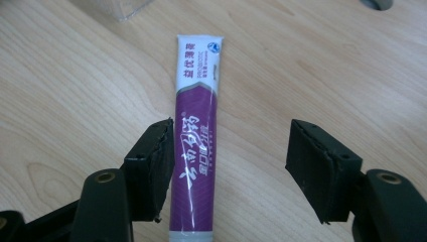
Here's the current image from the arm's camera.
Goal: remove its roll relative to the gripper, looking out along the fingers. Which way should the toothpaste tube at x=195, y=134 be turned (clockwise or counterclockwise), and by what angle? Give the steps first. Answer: Ends: upper x=199, y=34; lower x=191, y=241
Axis, lower to upper (right, down, forward): (0.00, -0.91, 0.41)
Fingers: (-0.01, -0.31, 0.95)
Result: 0 deg
